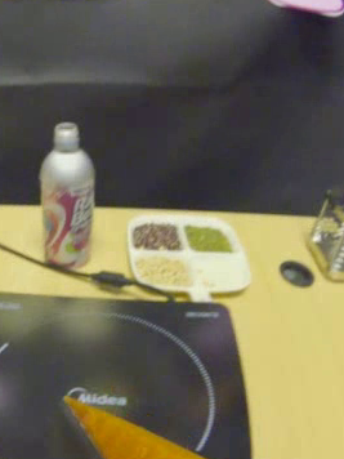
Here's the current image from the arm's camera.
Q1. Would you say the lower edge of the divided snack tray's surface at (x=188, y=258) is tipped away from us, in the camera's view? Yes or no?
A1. No

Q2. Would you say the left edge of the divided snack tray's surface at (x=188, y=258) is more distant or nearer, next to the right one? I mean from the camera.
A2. Nearer

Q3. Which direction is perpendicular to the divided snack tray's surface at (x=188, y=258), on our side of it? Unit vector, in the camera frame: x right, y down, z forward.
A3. [0.12, -0.82, -0.56]

